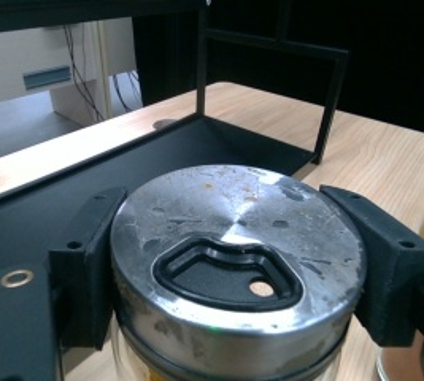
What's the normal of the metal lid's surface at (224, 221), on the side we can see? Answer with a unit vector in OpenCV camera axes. (0.06, -0.82, -0.56)
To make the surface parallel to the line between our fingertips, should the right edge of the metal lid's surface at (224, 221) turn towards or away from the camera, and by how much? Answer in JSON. {"turn": "towards", "degrees": 1}
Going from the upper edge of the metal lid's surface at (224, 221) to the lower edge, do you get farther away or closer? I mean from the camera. closer
